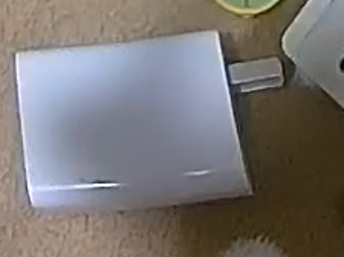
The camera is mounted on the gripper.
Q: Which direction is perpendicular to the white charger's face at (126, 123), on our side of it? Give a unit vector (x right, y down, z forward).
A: x=-0.17, y=-0.24, z=-0.96
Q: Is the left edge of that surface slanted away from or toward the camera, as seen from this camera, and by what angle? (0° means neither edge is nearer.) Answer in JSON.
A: {"direction": "away", "degrees": 12}
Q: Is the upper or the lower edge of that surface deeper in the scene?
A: Upper
